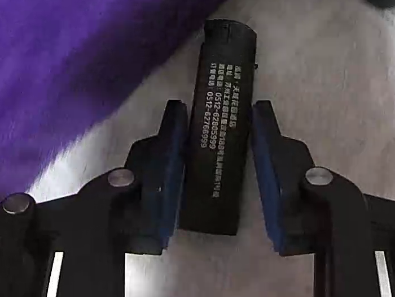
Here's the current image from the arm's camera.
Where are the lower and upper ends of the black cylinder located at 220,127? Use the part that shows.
206,234 and 234,20
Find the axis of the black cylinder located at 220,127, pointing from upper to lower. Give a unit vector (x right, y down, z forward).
x=-0.15, y=0.98, z=-0.11
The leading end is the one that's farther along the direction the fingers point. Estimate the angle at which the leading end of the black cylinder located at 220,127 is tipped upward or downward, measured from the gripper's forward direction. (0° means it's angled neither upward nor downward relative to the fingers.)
47° upward.
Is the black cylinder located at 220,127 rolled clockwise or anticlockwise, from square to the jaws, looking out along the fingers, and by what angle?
10° clockwise.
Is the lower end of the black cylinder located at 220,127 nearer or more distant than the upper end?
Nearer.
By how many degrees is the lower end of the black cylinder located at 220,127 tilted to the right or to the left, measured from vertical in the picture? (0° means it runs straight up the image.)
8° to the left.
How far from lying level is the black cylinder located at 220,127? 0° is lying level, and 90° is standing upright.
2°.
